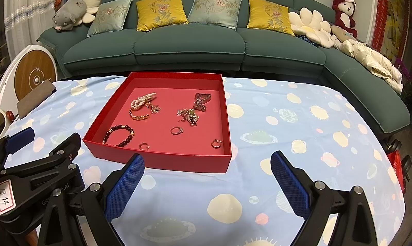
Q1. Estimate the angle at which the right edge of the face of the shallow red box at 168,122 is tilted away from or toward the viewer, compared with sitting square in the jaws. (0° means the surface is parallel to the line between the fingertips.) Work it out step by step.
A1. Normal (right, down, forward): (0.05, -0.71, -0.70)
Line between the fingertips: (1.00, 0.00, 0.00)
Result: 2° away

